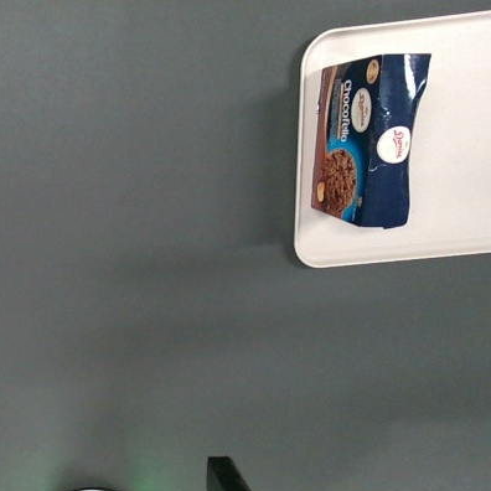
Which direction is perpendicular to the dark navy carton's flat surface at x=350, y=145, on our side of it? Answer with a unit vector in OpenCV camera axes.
(-0.94, 0.06, -0.32)
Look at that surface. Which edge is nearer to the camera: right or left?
right
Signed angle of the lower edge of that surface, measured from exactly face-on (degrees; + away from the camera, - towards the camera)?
0
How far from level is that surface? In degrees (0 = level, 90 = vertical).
86°
